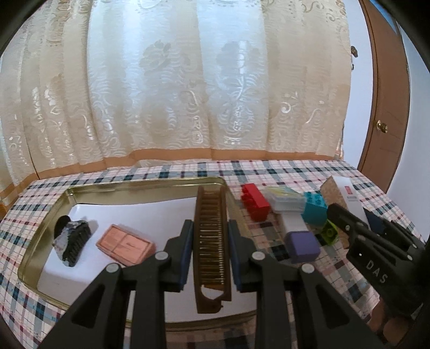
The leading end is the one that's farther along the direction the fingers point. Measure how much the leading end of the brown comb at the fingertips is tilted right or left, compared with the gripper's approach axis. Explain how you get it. Ends: upper (x=208, y=186); lower (x=214, y=313)
Axis, lower to upper (right, down, forward): [-0.06, -0.72, 0.69]
Fingers: [-0.04, -0.21, 0.98]
Result: 3° left
